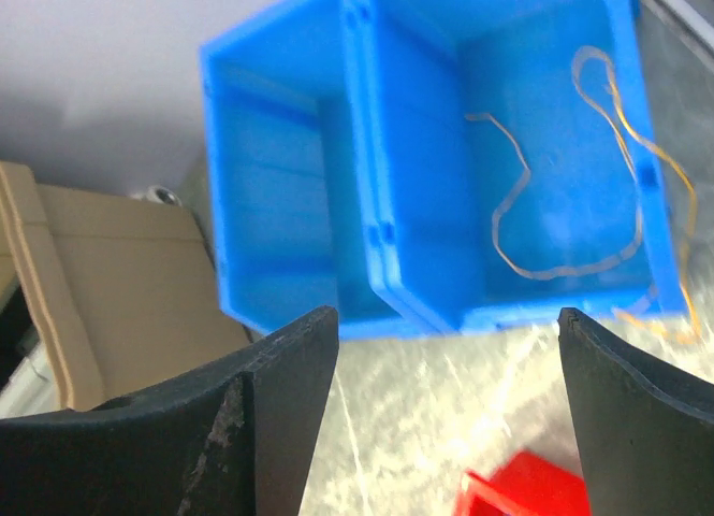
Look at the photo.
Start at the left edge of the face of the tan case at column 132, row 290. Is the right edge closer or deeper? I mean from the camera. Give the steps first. Normal (right, down, forward): (0.68, -0.58, -0.45)
Result: Deeper
